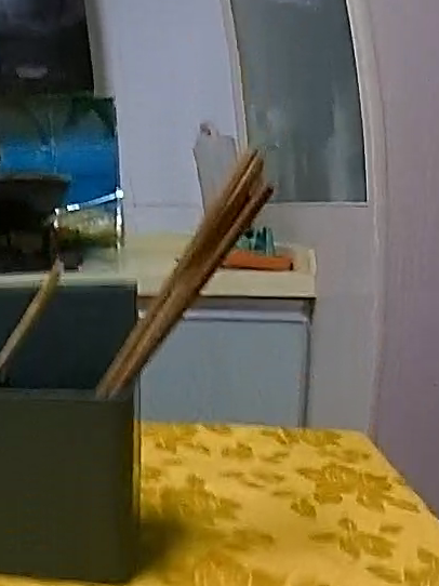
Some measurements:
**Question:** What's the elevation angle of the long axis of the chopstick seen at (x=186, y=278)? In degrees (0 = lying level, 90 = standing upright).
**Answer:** 51°

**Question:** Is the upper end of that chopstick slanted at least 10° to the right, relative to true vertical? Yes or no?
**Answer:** Yes

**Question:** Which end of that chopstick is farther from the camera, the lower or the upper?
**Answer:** The upper end

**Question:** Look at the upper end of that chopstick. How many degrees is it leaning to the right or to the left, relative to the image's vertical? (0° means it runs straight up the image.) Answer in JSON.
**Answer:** {"direction": "right", "degrees": 33}

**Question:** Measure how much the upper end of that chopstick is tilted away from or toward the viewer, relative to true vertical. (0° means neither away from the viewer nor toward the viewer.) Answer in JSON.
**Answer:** {"direction": "away", "degrees": 22}

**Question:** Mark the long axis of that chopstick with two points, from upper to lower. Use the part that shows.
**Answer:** (x=264, y=158) and (x=105, y=399)

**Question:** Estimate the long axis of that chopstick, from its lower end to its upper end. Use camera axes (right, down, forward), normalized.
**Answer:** (0.54, -0.81, 0.24)

